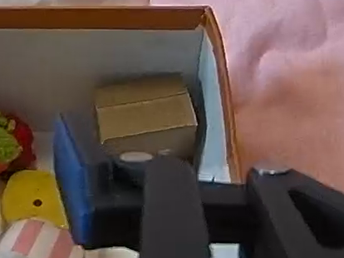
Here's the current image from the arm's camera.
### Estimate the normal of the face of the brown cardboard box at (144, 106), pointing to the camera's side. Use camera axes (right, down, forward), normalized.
[0.01, -0.61, -0.79]

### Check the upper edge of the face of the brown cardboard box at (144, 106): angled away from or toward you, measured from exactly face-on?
away

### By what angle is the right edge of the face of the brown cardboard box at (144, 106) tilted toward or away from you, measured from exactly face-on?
toward by 2 degrees

